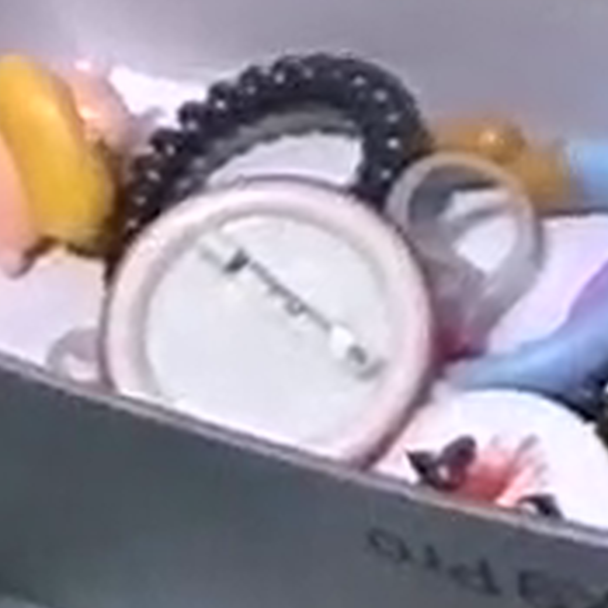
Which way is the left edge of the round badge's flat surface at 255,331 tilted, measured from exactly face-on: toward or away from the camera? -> Away
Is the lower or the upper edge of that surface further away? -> Upper
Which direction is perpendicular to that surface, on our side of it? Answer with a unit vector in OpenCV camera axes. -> [-0.22, -0.23, -0.95]
